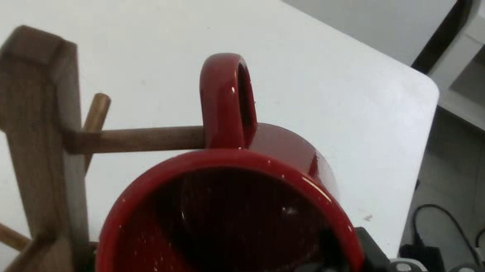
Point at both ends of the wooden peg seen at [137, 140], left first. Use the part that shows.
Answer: [64, 144] and [204, 137]
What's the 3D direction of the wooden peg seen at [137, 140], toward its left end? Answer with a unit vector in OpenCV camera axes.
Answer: x=-0.98, y=0.05, z=0.20
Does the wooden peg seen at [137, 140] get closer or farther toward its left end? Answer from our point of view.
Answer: Farther.
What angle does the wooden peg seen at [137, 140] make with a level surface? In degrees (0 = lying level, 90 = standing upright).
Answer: 25°.
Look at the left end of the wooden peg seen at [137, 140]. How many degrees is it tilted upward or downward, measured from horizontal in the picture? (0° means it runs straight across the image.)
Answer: Down by 3°.
